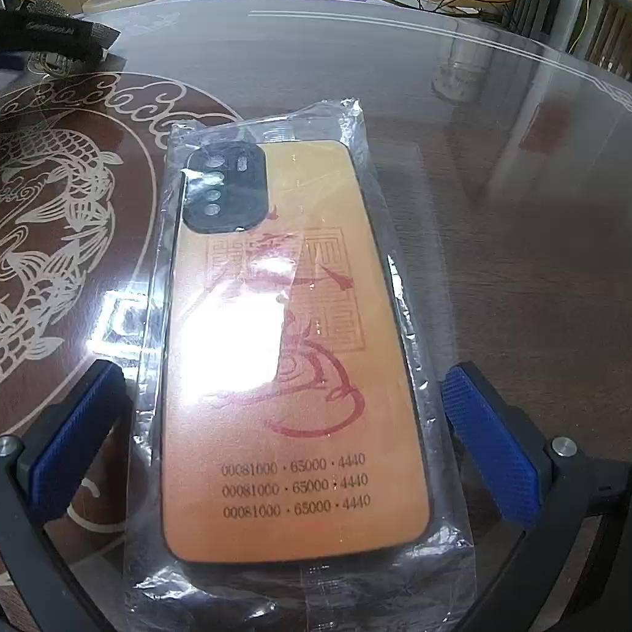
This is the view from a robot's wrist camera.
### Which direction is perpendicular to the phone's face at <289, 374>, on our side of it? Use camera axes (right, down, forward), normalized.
x=0.04, y=-0.45, z=-0.89

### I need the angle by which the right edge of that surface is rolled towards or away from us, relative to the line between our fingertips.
2° towards

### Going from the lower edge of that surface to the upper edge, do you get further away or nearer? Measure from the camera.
Further away

